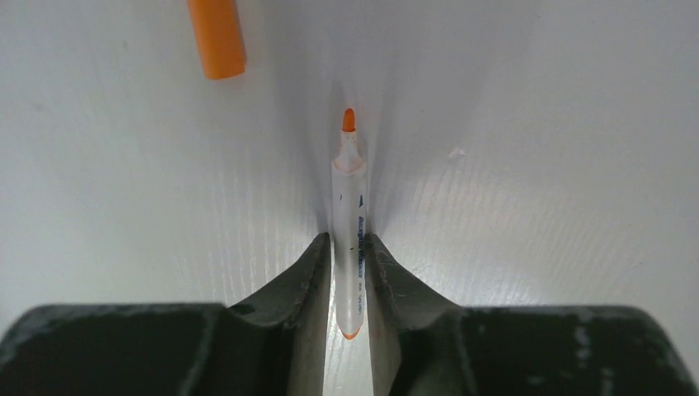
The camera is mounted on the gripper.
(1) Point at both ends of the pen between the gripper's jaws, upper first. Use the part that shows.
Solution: (348, 109) and (349, 339)
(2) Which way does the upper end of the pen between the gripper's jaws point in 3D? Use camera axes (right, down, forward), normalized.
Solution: [0.00, -0.87, -0.49]
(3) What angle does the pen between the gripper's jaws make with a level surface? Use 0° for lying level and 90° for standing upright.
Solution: 5°
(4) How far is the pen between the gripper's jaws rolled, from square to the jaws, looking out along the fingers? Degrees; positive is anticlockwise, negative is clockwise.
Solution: 0
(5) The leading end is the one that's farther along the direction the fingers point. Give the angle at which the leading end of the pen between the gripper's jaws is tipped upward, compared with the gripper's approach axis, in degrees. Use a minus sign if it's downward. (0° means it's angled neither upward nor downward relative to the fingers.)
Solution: 69
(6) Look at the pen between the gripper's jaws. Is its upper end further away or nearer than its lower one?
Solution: Nearer
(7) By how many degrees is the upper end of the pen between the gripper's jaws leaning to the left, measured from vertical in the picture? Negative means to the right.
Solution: 0
